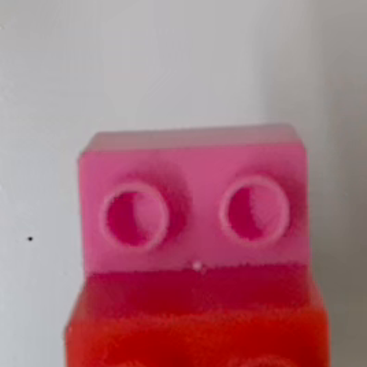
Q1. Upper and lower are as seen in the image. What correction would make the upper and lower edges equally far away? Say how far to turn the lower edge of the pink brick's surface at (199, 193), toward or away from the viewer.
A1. Turn it 8° toward the viewer.

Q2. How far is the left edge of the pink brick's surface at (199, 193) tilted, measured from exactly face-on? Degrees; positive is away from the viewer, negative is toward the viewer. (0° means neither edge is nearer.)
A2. 1

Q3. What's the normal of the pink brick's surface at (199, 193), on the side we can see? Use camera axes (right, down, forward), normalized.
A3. [-0.04, 0.12, -0.99]

